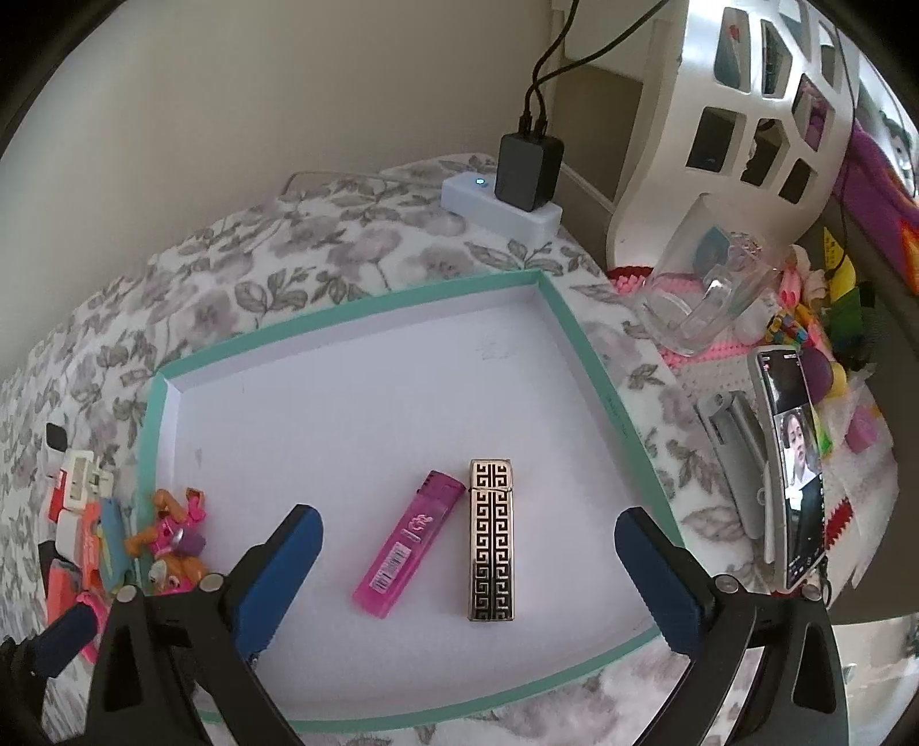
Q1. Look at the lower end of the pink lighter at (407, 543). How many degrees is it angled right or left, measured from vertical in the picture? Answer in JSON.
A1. {"direction": "left", "degrees": 31}

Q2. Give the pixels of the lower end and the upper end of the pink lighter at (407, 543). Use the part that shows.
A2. (365, 611) and (448, 475)

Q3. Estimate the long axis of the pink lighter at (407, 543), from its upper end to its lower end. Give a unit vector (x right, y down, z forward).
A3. (-0.49, 0.73, -0.47)

